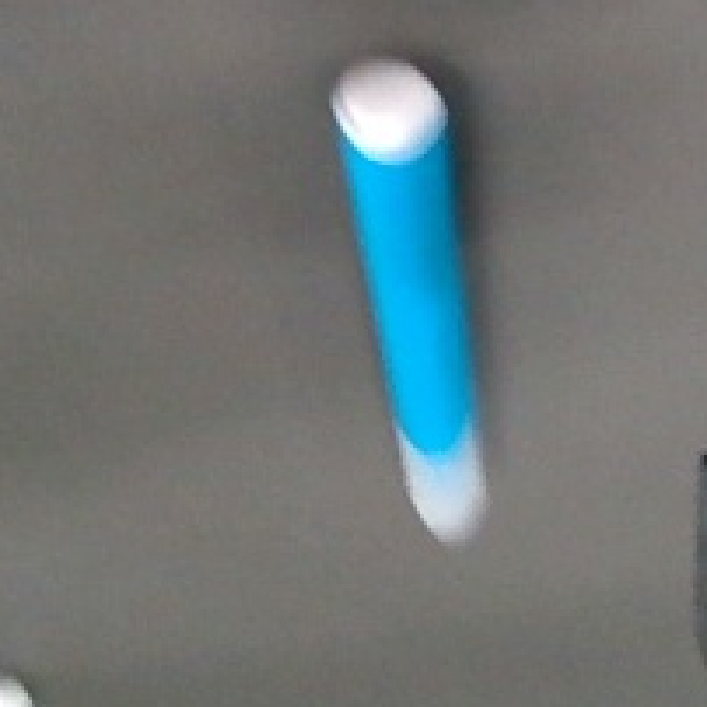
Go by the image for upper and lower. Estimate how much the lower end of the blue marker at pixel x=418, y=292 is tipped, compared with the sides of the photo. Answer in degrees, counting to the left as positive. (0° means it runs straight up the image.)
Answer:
-8
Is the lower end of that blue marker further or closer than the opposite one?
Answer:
further
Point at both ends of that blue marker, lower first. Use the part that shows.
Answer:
x=454, y=542 and x=383, y=58
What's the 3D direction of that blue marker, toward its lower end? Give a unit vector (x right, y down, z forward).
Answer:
[0.12, 0.53, 0.84]
